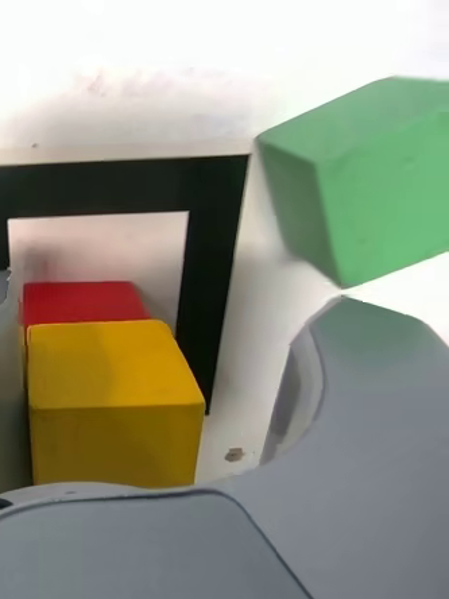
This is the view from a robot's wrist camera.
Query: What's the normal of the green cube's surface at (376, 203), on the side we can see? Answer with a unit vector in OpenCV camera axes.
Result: (0.28, 0.44, -0.85)
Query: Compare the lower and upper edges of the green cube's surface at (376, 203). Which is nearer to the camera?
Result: upper
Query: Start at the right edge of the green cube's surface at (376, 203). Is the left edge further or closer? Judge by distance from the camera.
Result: closer
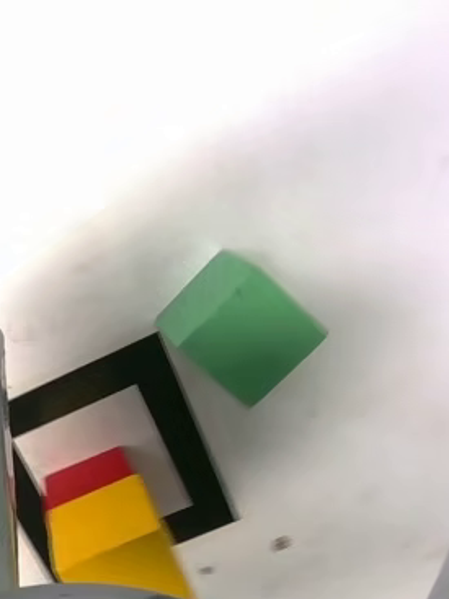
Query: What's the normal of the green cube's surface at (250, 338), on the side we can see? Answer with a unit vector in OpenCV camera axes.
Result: (0.28, 0.23, -0.93)
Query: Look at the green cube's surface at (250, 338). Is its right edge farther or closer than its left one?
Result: farther
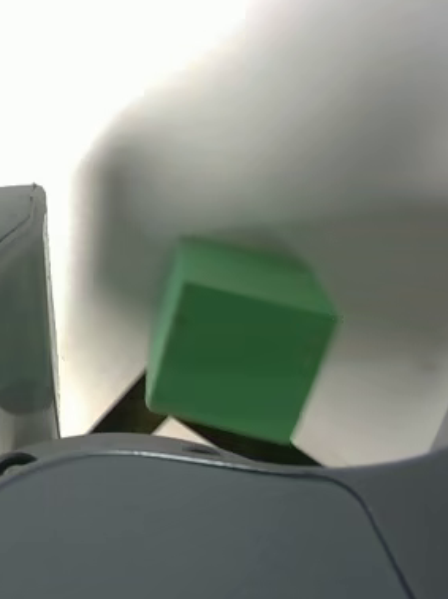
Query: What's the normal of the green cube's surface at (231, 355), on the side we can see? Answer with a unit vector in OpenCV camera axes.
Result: (0.07, 0.40, -0.91)
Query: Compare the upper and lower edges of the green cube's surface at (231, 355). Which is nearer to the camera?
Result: upper
